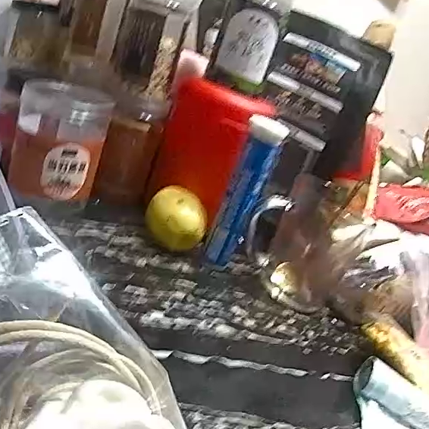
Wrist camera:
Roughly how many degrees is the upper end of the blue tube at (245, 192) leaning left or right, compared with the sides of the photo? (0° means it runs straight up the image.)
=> right by 23°
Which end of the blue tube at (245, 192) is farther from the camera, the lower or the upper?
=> the lower end
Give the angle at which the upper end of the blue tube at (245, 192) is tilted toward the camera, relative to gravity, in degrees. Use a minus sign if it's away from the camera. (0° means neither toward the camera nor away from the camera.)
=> -1
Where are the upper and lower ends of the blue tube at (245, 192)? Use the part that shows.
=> (275, 120) and (213, 264)
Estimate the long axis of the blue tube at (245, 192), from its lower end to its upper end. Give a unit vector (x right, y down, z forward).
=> (0.38, -0.86, -0.34)
